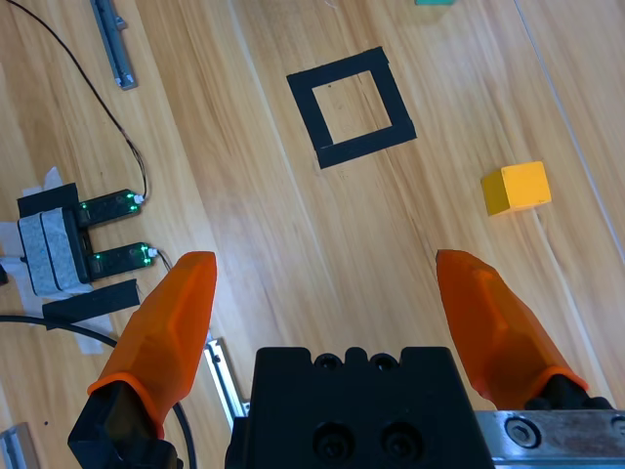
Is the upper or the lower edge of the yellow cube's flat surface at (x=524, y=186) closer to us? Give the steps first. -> Normal (right, down, forward): (0.03, -0.10, -0.99)
Result: Lower
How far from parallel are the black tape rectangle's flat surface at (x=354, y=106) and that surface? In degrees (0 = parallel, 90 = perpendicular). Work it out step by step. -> Normal (right, down, forward): (0.04, -0.11, -0.99)
Other normal: (0.03, -0.10, -0.99)
Result: 1°
